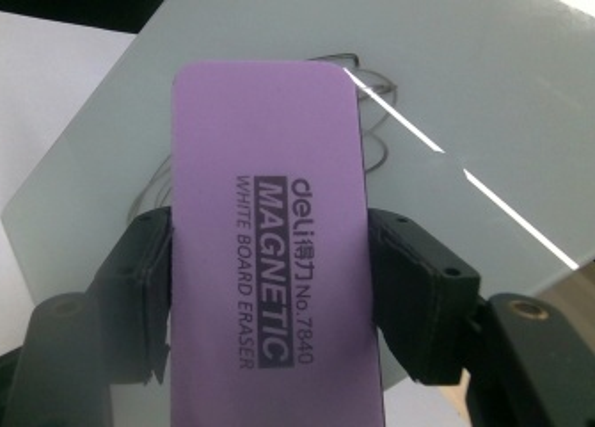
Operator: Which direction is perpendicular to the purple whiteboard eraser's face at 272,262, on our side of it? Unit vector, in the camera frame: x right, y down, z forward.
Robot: (0.17, -0.15, -0.97)
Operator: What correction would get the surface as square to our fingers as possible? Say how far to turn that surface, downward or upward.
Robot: turn it down by 27 deg
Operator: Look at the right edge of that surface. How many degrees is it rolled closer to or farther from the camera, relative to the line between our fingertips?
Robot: 0 deg
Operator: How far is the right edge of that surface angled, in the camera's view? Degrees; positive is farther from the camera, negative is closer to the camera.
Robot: 6
